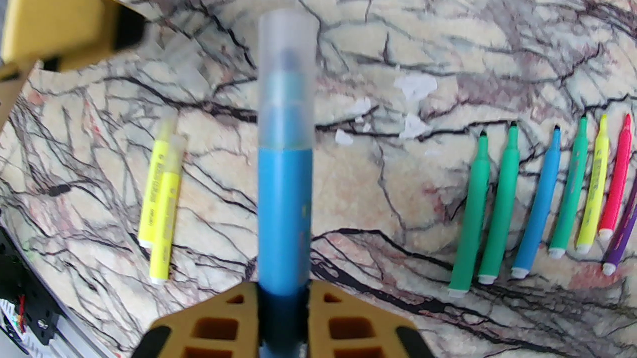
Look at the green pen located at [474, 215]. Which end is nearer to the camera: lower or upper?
the lower end
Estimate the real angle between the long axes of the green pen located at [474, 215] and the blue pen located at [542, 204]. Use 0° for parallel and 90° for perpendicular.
12 degrees
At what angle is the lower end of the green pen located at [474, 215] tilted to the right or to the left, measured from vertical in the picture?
to the left by 9 degrees
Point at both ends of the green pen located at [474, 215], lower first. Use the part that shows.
[456, 297] and [482, 131]
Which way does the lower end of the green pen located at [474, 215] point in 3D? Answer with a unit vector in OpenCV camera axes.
[-0.26, 0.94, -0.23]
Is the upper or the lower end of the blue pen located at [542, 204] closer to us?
the lower end
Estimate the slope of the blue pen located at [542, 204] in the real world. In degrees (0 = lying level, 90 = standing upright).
0 degrees
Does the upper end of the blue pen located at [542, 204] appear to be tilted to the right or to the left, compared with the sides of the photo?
to the right
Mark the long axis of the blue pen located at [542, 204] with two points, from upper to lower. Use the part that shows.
[557, 126] and [517, 279]
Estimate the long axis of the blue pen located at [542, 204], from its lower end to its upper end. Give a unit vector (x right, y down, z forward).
[0.46, -0.87, 0.17]
